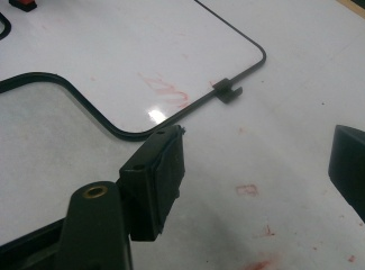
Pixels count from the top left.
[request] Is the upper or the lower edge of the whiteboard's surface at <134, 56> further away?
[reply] upper
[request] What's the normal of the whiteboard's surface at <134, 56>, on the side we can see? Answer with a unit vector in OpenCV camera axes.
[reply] [0.10, -0.56, -0.82]
